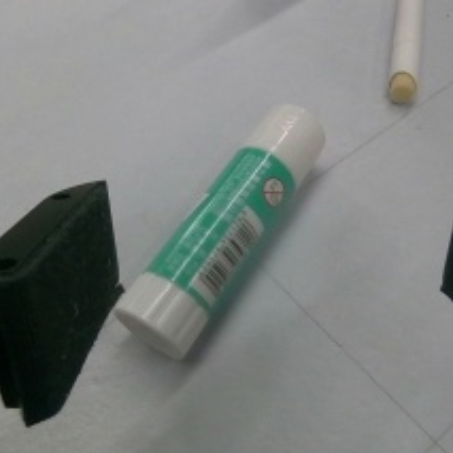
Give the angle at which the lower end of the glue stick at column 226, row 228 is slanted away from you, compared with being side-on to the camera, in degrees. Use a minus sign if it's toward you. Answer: -29
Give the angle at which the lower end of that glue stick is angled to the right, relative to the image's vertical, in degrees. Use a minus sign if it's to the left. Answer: -36
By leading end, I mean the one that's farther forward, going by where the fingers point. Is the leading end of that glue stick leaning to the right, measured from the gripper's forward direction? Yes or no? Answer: yes
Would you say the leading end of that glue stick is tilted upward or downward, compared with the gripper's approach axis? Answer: upward
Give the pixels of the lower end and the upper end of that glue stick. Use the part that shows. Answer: column 144, row 342 and column 309, row 113
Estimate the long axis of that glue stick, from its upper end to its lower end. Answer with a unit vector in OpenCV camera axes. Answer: [-0.53, 0.73, -0.44]
